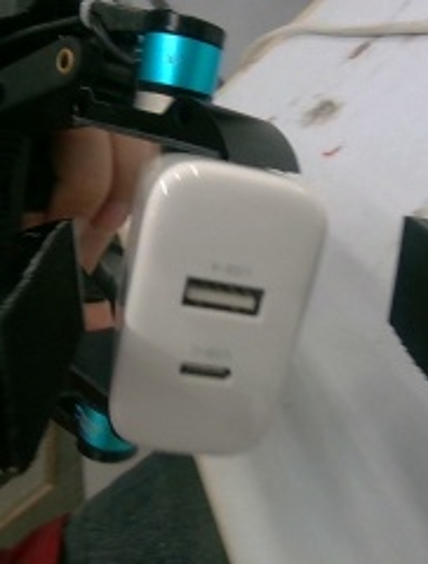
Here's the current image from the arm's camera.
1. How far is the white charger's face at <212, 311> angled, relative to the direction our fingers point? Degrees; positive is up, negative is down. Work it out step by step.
Normal (right, down, forward): [0.07, 0.30, -0.95]
Fingers: [-0.04, -0.31, 0.95]
Result: 1
